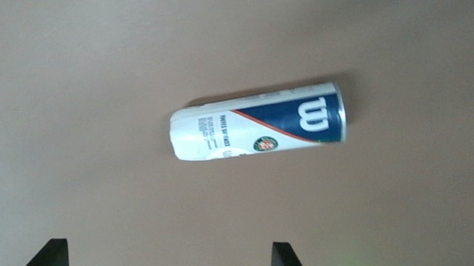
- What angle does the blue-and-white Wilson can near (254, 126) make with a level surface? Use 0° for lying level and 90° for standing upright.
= 1 deg
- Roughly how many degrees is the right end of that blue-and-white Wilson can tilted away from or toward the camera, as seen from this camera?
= 6 deg toward
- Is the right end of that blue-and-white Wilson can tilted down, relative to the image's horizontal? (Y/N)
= N
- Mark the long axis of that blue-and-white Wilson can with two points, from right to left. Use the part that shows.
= (344, 112) and (170, 140)
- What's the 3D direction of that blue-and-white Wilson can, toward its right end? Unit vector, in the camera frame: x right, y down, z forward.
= [0.98, -0.16, -0.15]
